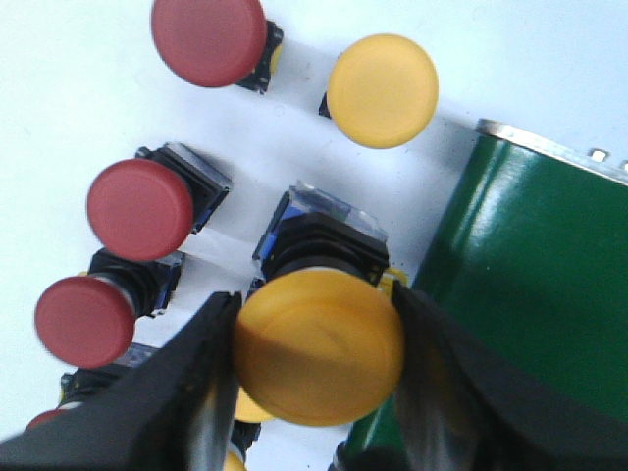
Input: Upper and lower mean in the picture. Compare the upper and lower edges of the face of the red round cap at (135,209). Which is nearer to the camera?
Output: upper
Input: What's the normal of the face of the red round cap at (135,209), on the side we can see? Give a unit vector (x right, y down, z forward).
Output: [-0.02, 0.25, -0.97]
